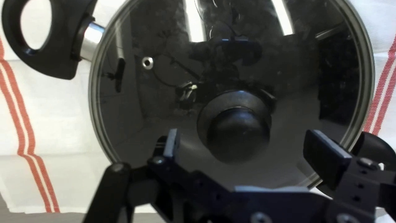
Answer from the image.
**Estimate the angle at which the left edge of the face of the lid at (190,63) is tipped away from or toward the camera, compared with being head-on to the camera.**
away from the camera by 2 deg

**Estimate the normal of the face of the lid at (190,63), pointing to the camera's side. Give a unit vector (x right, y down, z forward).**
x=0.00, y=0.31, z=-0.95

